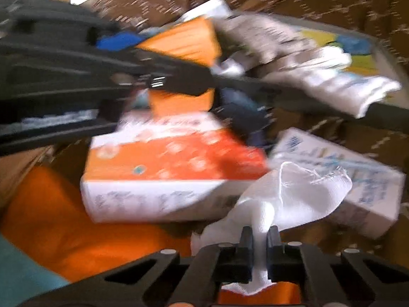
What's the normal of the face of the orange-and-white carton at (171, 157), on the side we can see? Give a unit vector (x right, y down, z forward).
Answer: (0.16, -0.71, -0.69)
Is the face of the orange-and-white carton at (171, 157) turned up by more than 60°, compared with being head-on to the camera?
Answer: no
